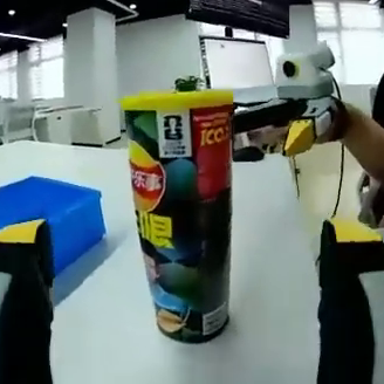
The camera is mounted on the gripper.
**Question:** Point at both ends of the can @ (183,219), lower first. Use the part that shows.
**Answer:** (193,342) and (176,91)

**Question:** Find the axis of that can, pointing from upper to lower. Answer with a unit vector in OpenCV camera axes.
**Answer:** [0.05, 0.91, 0.40]

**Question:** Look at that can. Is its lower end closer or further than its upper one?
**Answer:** further

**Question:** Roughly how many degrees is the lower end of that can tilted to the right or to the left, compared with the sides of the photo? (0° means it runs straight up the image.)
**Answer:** 4 degrees right

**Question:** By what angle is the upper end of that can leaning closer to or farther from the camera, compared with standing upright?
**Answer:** 1 degree farther

